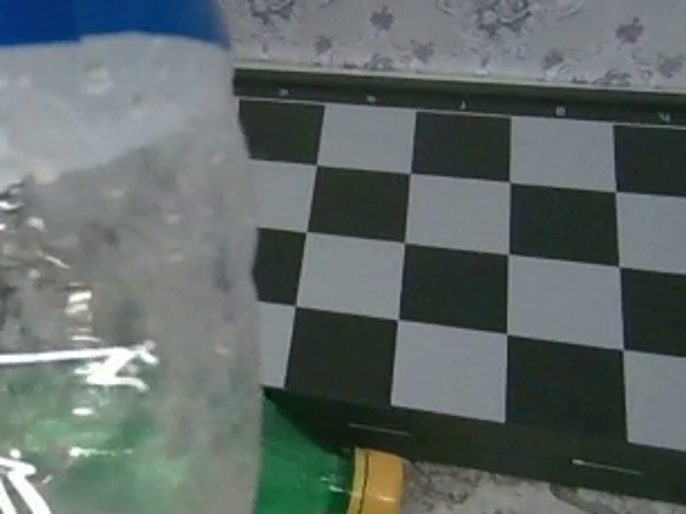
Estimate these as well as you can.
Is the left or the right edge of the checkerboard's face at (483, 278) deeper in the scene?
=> the right edge
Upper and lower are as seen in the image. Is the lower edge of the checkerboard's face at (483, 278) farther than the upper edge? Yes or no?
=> no
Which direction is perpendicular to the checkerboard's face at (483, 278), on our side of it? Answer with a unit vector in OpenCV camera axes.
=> (0.15, -0.62, -0.77)
